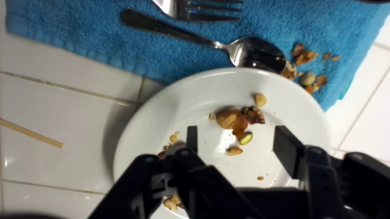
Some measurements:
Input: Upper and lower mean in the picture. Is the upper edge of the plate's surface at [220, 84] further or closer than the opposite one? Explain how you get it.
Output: Normal (right, down, forward): (0.11, 0.53, -0.84)
Result: closer
